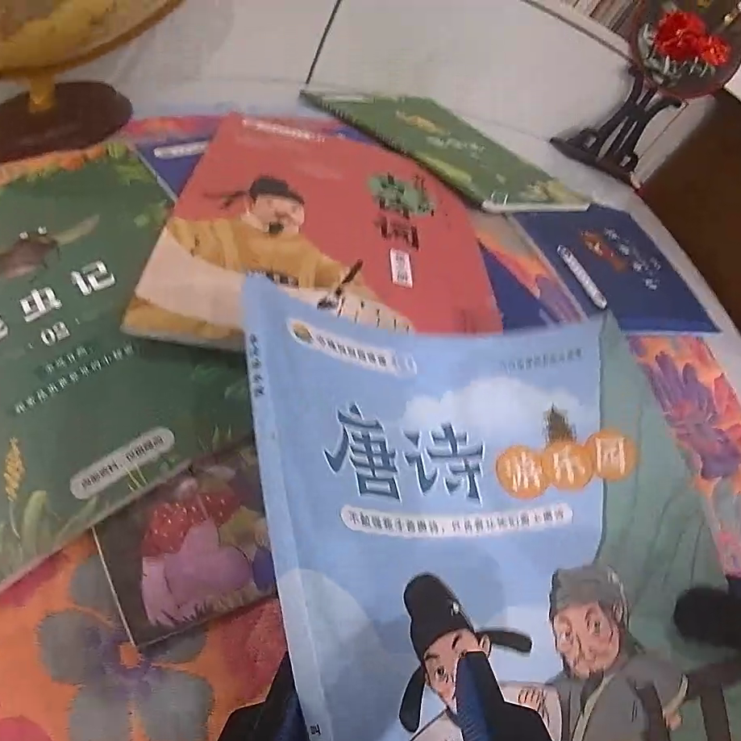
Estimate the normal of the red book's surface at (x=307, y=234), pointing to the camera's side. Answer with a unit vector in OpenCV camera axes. (0.38, -0.61, -0.69)
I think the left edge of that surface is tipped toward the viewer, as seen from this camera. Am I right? yep
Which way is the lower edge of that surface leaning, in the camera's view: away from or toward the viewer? toward the viewer
